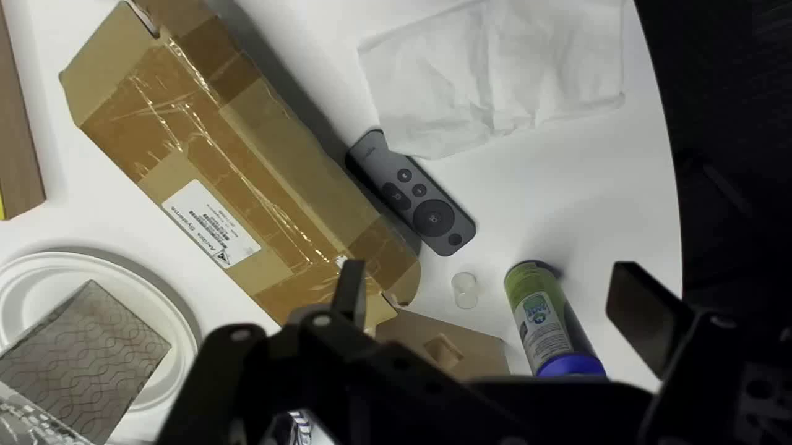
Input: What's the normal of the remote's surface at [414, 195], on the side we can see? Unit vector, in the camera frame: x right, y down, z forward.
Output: (-0.05, 0.42, -0.90)
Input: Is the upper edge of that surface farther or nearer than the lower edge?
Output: nearer
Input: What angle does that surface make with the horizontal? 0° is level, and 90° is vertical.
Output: 1°
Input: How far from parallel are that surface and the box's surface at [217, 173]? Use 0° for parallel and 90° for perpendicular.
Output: 12°
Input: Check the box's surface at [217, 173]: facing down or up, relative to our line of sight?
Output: down
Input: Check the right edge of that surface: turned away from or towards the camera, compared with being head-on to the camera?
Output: towards
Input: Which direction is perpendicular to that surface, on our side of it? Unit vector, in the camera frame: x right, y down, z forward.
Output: (-0.21, 0.54, -0.82)
